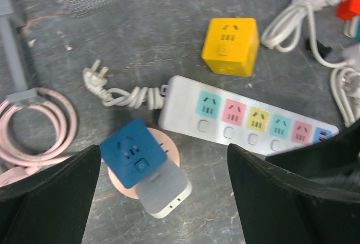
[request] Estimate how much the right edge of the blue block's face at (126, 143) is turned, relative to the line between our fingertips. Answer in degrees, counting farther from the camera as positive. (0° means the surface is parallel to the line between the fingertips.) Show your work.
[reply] Normal (right, down, forward): x=0.26, y=-0.01, z=-0.97
Line between the fingertips: x=1.00, y=-0.01, z=0.07
Result: 11
